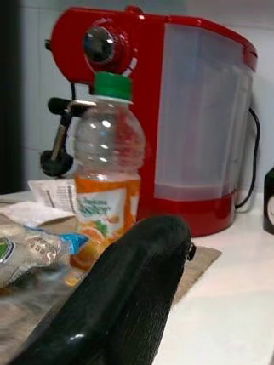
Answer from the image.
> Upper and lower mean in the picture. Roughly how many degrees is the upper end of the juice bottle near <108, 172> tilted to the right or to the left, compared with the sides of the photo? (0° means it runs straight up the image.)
right by 3°
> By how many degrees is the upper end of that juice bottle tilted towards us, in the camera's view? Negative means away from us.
-1
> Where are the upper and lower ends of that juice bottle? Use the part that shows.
<113, 73> and <103, 268>
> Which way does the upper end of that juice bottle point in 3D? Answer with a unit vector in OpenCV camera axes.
(0.06, -1.00, 0.00)
